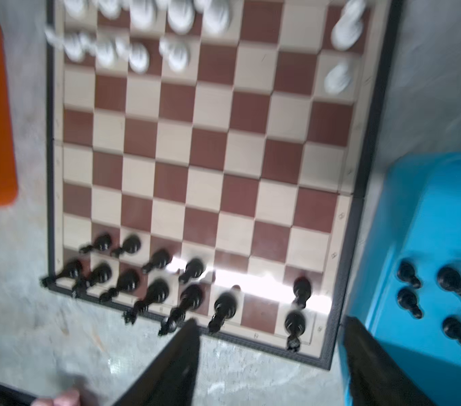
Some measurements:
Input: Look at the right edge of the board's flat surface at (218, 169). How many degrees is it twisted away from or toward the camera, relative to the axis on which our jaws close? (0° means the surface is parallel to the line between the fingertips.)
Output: 9 degrees toward the camera
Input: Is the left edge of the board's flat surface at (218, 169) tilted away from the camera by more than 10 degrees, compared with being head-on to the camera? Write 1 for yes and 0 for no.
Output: 1
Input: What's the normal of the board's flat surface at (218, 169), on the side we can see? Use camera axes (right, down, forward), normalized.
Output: [-0.32, 0.14, -0.94]
